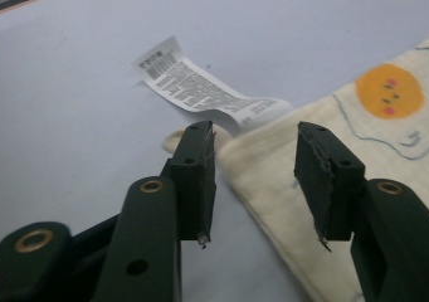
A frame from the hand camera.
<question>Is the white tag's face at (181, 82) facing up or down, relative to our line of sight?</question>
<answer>Up.</answer>
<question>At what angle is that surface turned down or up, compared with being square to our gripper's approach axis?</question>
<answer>Up by 45 degrees.</answer>
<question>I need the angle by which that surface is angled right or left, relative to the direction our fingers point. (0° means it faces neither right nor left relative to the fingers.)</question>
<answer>Left by 2 degrees.</answer>
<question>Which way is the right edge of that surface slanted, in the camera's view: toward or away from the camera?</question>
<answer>Toward.</answer>
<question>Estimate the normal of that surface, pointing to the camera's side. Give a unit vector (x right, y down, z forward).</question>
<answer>(-0.10, -0.46, -0.88)</answer>
